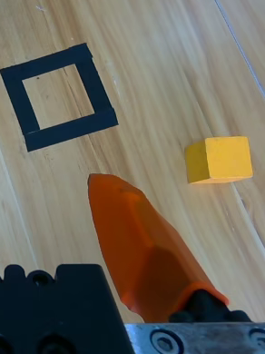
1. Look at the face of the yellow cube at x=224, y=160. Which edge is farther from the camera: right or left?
Right.
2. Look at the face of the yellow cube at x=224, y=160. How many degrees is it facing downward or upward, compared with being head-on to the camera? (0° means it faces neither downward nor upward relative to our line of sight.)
12 degrees up.
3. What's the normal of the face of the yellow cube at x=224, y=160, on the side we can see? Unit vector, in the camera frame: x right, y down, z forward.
(0.31, -0.14, -0.94)
